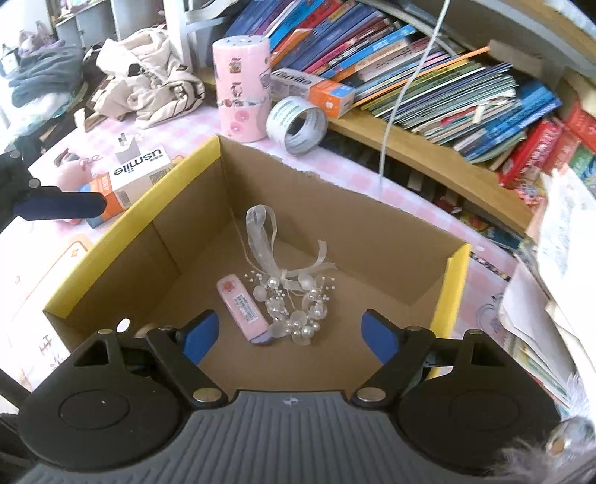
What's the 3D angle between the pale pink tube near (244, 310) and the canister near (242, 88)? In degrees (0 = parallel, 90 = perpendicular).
83°
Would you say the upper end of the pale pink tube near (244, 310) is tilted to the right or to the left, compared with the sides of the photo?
left
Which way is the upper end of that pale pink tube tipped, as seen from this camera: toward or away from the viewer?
away
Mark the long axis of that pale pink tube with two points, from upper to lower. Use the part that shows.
(225, 276) and (263, 344)
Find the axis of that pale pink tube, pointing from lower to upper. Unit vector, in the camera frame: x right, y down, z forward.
[-0.54, -0.76, 0.38]
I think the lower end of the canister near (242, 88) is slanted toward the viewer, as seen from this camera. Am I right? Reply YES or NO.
NO
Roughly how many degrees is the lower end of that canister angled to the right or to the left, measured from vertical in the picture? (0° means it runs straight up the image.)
3° right
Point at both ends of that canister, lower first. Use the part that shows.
(246, 143) and (239, 35)
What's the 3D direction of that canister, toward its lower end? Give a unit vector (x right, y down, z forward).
[-0.06, 0.59, 0.80]
